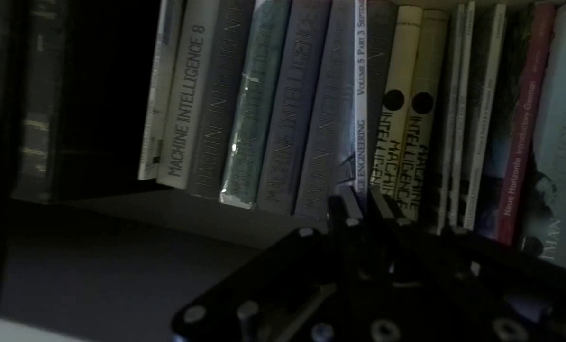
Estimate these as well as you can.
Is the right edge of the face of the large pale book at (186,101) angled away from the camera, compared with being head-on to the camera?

No

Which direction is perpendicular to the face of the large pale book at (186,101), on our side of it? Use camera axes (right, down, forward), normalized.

[-0.17, 0.05, -0.98]

